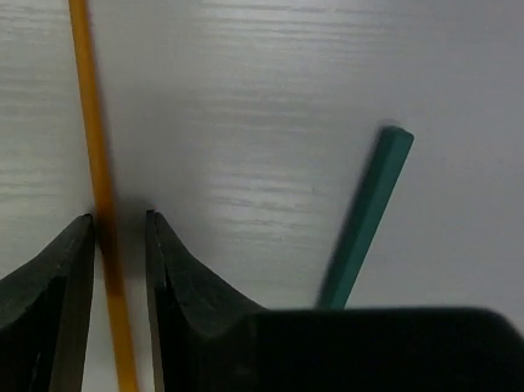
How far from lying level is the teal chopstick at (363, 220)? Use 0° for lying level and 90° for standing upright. 0°
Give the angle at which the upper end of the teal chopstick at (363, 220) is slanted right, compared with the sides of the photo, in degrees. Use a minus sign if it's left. 22
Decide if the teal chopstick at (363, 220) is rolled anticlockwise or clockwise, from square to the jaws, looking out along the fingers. clockwise
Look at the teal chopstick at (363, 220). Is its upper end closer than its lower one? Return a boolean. true
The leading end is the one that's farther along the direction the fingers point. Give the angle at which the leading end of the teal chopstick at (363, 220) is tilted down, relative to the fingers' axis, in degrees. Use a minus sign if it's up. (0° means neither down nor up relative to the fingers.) -58
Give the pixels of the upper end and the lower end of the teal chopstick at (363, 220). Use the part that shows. (400, 127) and (326, 310)
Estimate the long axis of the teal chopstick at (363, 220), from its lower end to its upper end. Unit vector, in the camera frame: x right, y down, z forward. x=0.29, y=-0.91, z=-0.31
